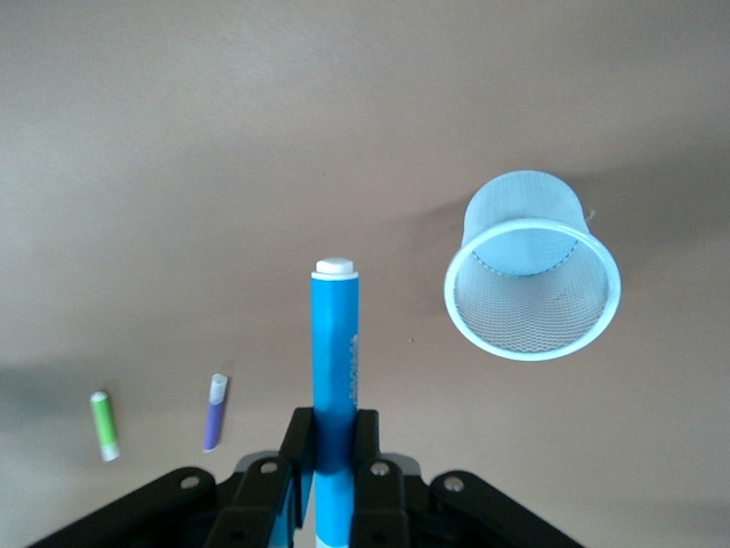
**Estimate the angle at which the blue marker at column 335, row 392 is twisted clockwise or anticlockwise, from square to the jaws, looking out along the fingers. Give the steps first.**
Ends: lower column 334, row 547; upper column 335, row 258
Axis, upper to lower (right, down, forward): [-0.02, 0.99, 0.15]
Fingers: [0.00, -0.11, 0.99]
Result: 2 deg clockwise

